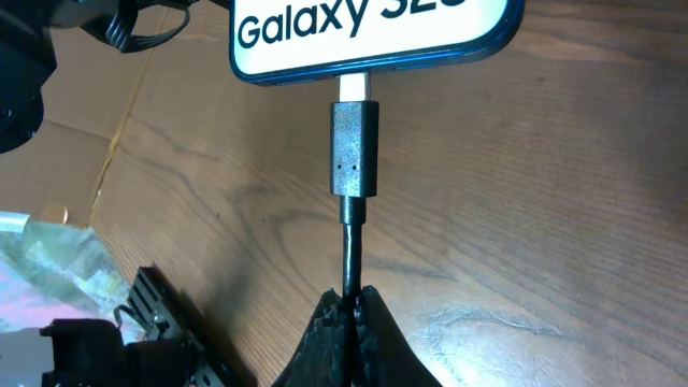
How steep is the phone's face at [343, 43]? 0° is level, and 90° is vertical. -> 18 deg
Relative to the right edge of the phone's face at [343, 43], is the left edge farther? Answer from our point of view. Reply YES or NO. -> YES
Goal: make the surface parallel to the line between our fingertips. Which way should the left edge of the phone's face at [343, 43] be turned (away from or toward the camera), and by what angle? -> turn it 30 deg toward the camera
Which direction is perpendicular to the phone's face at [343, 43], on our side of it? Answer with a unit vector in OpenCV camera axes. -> x=-0.50, y=0.04, z=-0.87
